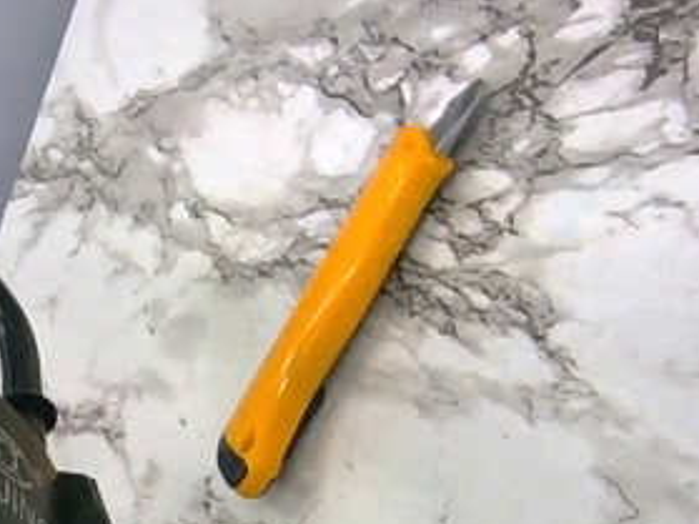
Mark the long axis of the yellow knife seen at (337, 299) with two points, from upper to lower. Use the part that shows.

(464, 76) and (228, 489)

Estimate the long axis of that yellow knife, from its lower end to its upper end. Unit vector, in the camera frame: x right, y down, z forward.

x=0.46, y=-0.88, z=0.13

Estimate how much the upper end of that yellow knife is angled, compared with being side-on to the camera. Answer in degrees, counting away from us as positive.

6

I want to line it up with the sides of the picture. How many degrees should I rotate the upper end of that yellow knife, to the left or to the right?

Turn it 30 degrees left.

